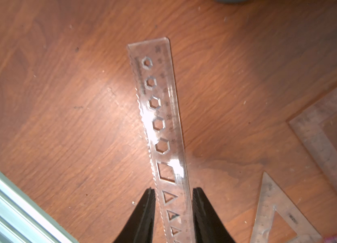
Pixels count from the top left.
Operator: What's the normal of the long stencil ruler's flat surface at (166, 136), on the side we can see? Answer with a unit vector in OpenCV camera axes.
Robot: (-0.11, 0.26, -0.96)
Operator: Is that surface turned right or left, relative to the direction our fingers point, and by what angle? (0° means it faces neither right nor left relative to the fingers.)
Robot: Left by 3°
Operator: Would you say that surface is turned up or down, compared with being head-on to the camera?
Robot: Down
